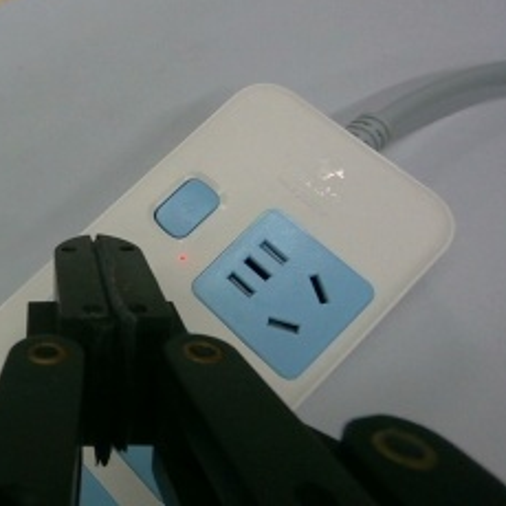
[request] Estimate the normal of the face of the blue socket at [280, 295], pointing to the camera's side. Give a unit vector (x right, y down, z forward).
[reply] (0.24, -0.31, -0.92)
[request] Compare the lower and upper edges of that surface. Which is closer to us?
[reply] Lower.
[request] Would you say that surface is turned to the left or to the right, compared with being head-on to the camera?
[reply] Right.
